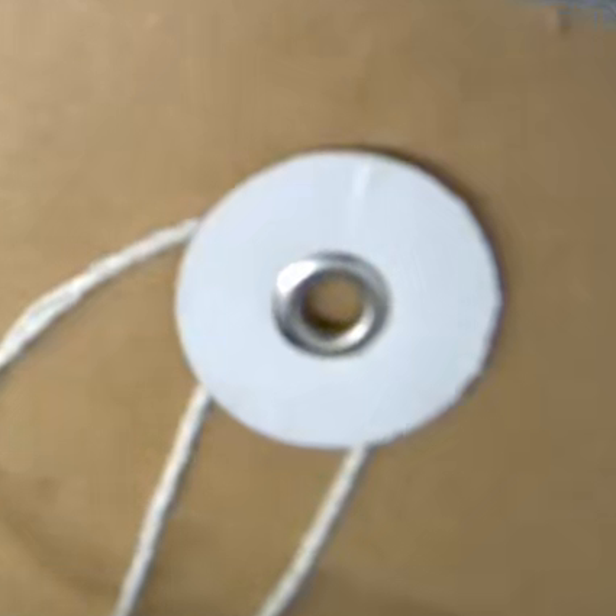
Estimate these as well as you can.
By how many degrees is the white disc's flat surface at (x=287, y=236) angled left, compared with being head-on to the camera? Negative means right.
1
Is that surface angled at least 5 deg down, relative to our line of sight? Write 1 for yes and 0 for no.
1
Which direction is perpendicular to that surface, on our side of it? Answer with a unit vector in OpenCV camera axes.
[0.00, 0.44, -0.90]
